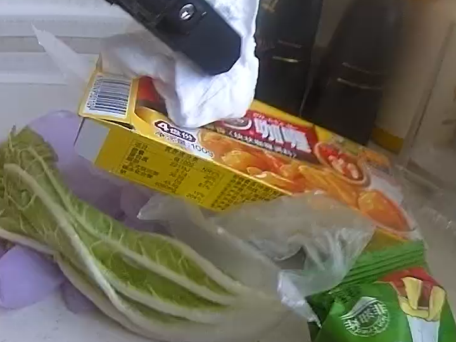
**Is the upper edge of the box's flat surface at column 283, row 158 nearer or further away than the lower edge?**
further away

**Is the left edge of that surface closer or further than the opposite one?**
closer

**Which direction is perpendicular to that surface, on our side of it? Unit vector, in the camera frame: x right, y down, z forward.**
[0.45, -0.74, -0.49]

